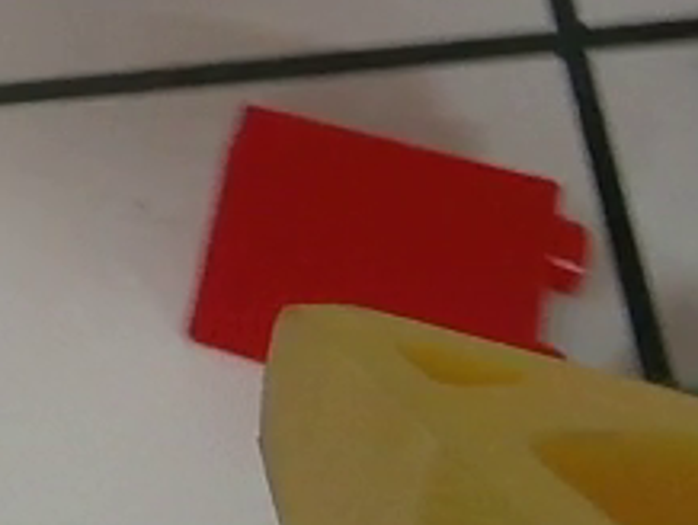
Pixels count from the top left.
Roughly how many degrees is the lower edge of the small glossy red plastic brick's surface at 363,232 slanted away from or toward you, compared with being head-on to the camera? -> toward me by 6 degrees
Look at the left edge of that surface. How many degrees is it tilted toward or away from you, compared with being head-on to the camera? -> toward me by 6 degrees
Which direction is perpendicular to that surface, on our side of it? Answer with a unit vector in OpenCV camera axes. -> (0.09, -0.07, -0.99)
